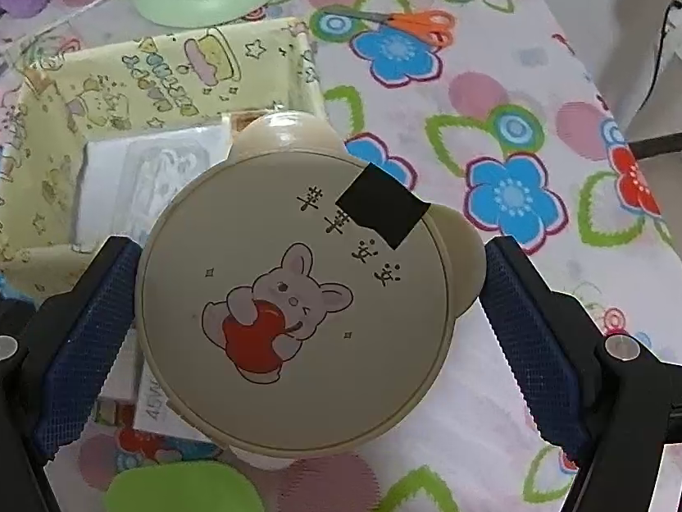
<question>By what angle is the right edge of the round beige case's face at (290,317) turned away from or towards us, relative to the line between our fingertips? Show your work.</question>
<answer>Normal (right, down, forward): x=0.04, y=-0.04, z=-1.00
Line between the fingertips: x=1.00, y=-0.01, z=0.06
Result: Towards by 1°</answer>
